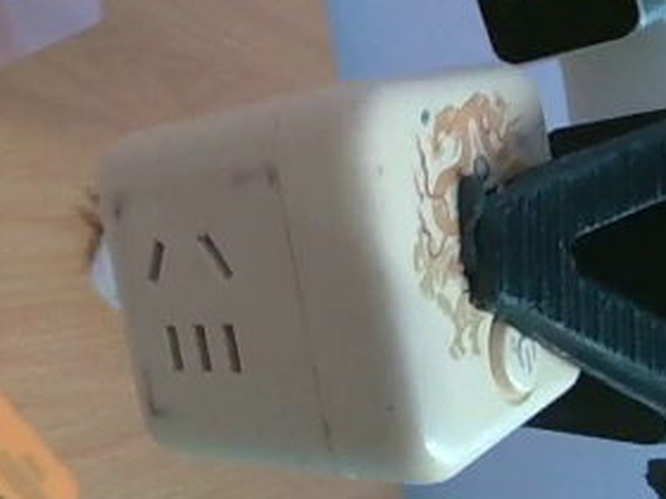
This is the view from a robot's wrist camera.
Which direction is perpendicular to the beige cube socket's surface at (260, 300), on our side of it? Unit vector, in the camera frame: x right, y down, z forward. (-0.51, 0.20, -0.83)
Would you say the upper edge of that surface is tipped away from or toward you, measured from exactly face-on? toward
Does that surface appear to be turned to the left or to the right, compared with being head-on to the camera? left
